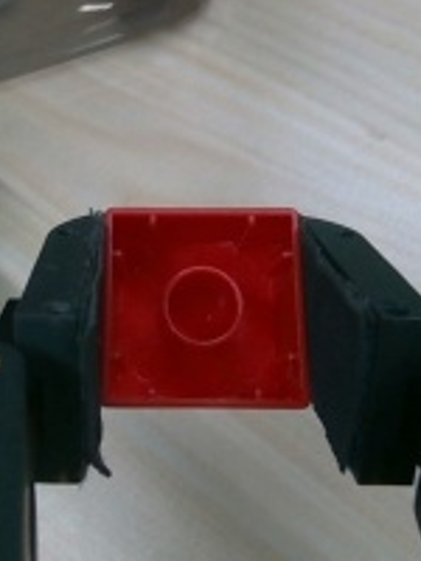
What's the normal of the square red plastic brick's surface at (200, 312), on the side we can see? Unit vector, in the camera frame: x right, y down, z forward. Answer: [0.03, -0.24, -0.97]
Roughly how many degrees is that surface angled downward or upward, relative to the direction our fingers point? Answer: upward by 37 degrees
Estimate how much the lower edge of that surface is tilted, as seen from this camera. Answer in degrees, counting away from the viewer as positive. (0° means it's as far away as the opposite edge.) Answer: -11
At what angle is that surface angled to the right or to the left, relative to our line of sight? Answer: to the right by 1 degree
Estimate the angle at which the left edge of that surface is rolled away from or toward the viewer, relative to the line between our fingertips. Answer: away from the viewer by 4 degrees
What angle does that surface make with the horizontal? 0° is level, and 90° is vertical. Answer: 6 degrees
